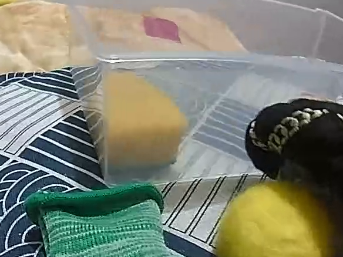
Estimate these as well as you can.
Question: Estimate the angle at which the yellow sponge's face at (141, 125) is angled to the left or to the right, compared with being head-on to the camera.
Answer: 15° to the right

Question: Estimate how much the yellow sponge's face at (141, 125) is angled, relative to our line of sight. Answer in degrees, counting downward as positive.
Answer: 37

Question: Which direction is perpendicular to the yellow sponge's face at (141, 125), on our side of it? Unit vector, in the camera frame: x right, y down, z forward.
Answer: x=0.27, y=0.60, z=-0.75

